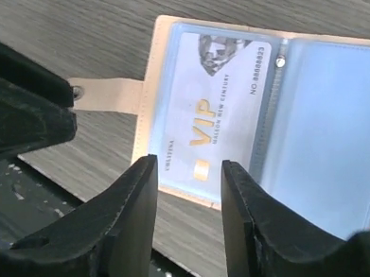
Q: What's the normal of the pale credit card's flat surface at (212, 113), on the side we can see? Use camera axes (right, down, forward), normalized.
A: (-0.45, 0.06, -0.89)
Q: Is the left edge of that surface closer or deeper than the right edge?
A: Deeper.
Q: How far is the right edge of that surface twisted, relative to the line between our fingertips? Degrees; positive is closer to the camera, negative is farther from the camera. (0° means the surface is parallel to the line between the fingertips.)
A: 26
